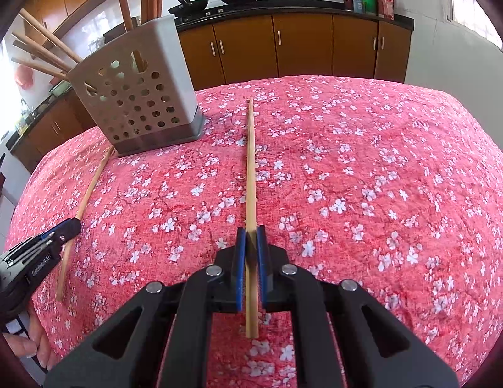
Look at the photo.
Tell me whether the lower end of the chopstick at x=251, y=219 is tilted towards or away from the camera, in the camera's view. Towards
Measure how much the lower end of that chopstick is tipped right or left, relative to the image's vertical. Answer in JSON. {"direction": "none", "degrees": 0}
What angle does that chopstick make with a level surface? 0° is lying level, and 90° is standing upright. 1 deg
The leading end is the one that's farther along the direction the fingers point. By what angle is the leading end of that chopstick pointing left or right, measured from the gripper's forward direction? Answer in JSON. {"direction": "none", "degrees": 0}
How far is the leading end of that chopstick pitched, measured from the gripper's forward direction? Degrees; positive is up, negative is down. 35
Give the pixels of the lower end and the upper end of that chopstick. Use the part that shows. x=251, y=338 and x=251, y=98
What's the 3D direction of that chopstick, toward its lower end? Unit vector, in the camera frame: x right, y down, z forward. [0.00, 0.80, -0.60]
